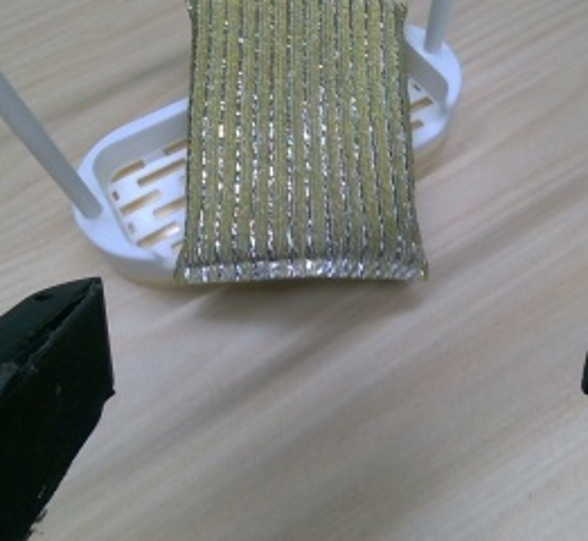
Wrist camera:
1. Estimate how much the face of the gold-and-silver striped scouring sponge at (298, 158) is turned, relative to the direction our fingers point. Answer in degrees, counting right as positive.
2
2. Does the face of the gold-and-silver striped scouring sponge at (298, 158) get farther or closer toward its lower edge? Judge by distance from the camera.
Closer
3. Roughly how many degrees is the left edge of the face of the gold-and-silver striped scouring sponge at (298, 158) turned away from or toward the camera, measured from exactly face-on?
1 degree toward the camera
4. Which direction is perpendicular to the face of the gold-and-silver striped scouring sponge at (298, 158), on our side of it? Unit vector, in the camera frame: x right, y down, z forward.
x=0.01, y=-0.28, z=-0.96
